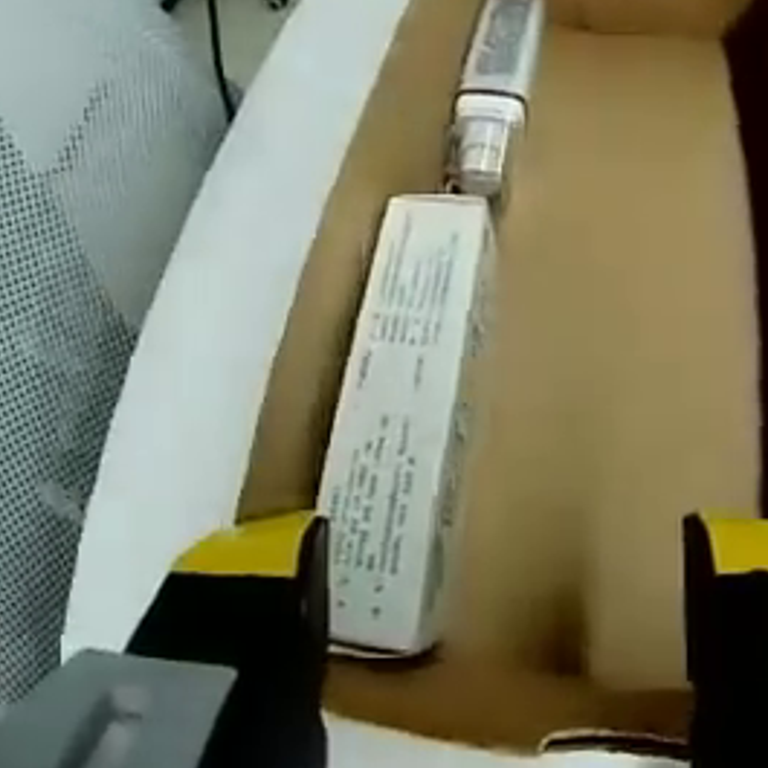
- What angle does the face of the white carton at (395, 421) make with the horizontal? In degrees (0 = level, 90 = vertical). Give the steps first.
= Normal (right, down, forward): (-0.20, -0.33, -0.92)
Up: (-0.25, -0.34, -0.91)
Result: 3°
